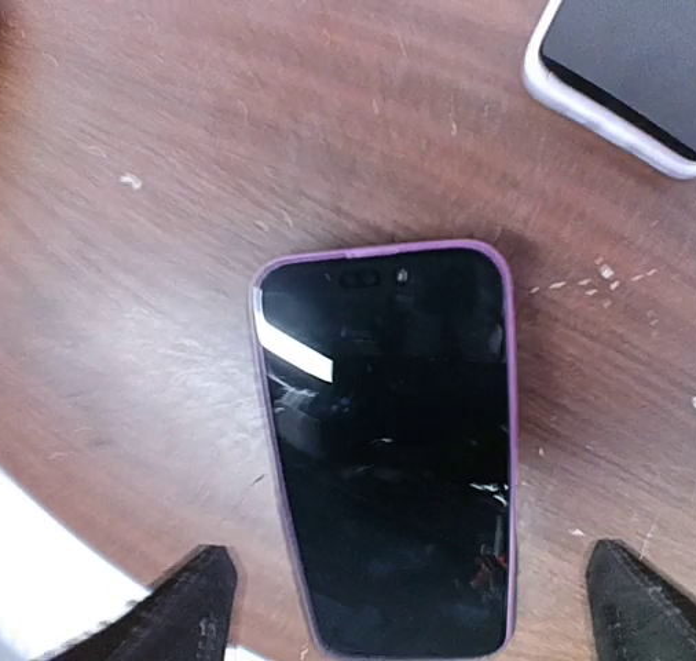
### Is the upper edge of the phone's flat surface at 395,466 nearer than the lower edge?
yes

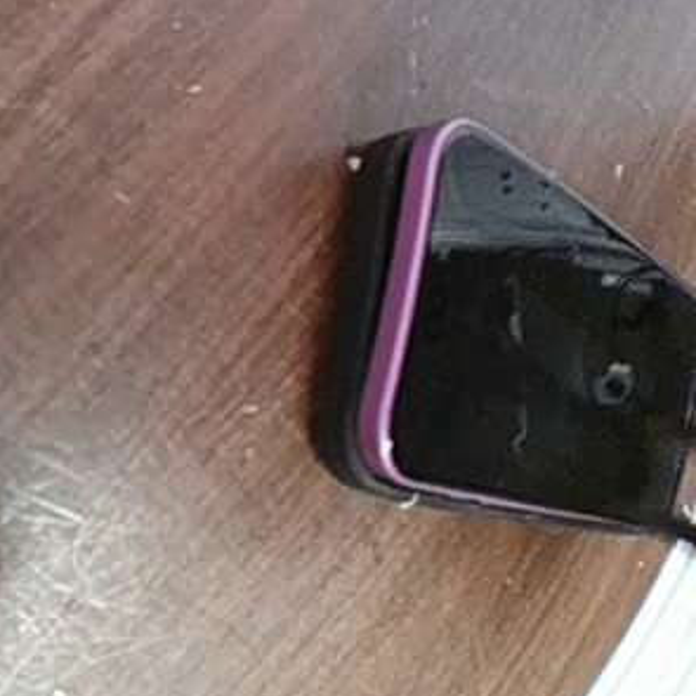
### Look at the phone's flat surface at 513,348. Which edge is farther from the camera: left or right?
right

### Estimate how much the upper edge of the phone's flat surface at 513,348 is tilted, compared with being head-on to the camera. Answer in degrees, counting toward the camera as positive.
5

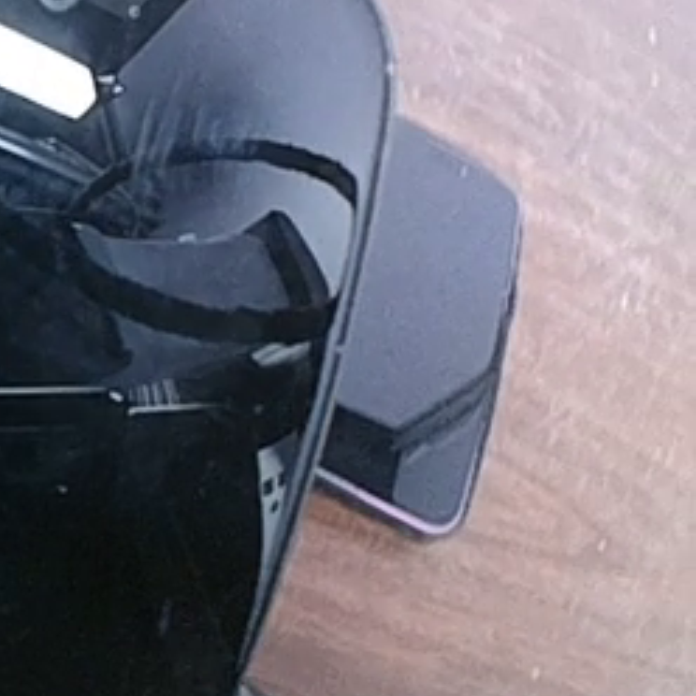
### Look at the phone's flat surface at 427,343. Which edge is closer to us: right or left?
left

